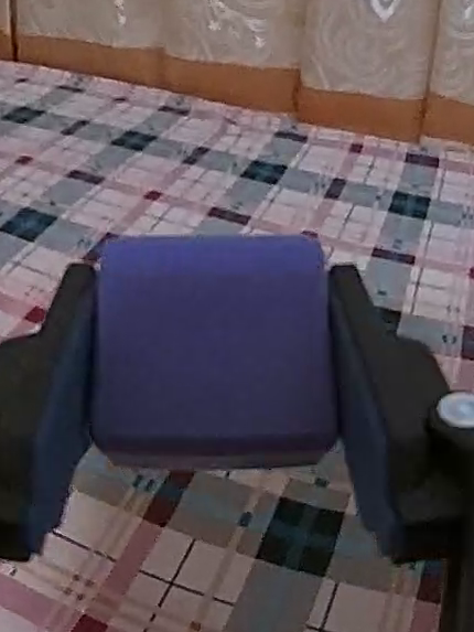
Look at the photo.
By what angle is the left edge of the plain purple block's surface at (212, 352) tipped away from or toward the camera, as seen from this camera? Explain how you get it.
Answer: Normal (right, down, forward): [-0.01, -0.35, -0.94]
Result: away by 2 deg
